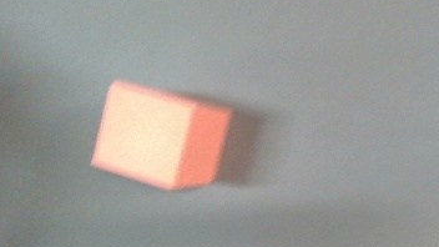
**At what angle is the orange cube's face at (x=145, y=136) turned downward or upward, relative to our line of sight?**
3° upward

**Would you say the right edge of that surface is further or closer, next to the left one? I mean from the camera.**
closer

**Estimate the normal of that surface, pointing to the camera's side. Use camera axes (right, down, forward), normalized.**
(-0.42, -0.08, -0.91)

